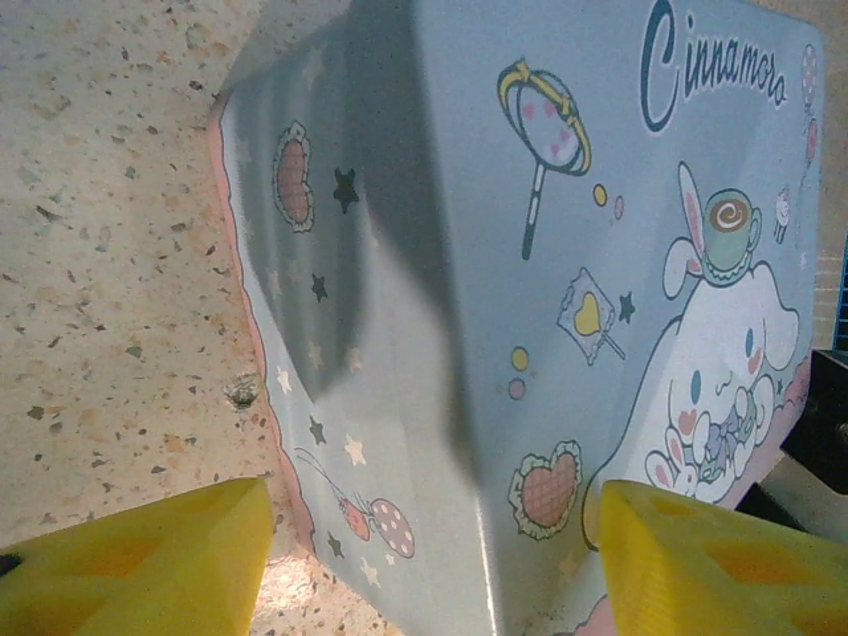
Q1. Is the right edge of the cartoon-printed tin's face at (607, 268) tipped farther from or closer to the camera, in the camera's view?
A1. Farther.

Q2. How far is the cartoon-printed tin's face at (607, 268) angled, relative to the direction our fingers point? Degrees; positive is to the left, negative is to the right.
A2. -43

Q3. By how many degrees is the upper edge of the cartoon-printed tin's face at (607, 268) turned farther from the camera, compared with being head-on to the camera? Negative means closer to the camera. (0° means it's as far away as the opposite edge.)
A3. -4

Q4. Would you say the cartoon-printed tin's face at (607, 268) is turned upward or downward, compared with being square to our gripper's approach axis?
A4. Up.

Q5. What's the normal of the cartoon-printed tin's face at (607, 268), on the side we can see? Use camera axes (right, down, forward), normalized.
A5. (0.65, 0.10, -0.76)

